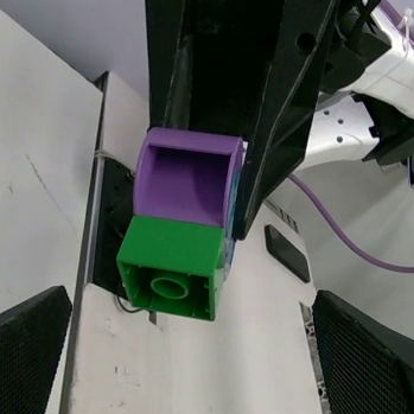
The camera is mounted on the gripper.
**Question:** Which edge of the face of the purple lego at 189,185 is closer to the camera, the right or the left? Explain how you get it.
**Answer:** Normal (right, down, forward): x=-0.10, y=-0.32, z=-0.94
Result: right

